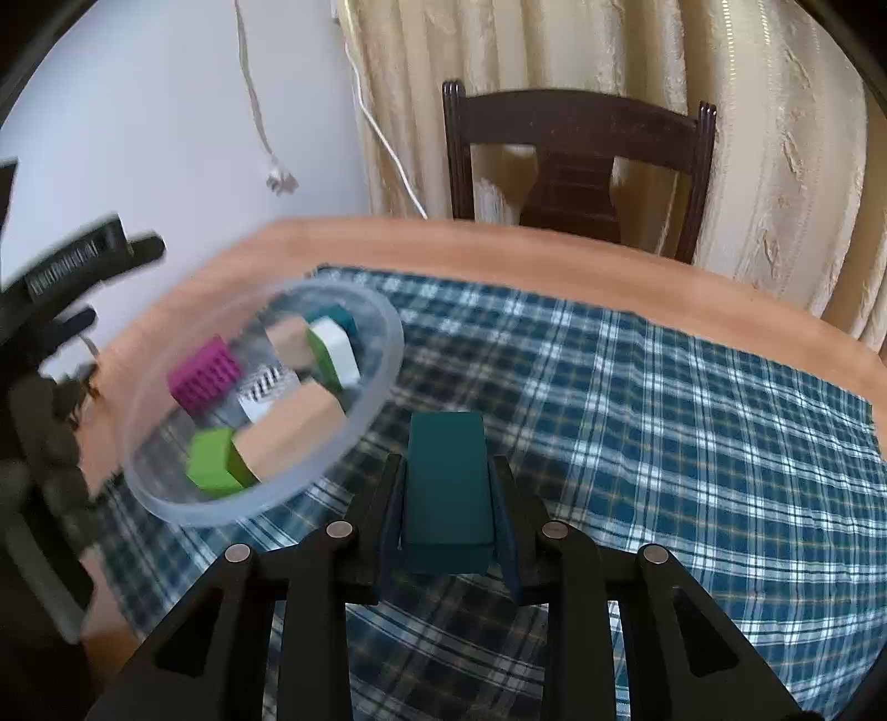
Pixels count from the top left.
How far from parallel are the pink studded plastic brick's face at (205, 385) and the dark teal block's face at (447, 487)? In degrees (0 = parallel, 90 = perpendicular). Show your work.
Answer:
Normal (right, down, forward): (0.71, 0.41, -0.57)
Other normal: (-0.04, -0.80, -0.59)
Result: 89°
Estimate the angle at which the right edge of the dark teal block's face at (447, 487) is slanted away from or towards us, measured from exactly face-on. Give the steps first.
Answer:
Normal (right, down, forward): (-0.04, -0.80, -0.59)
Result: 2° towards
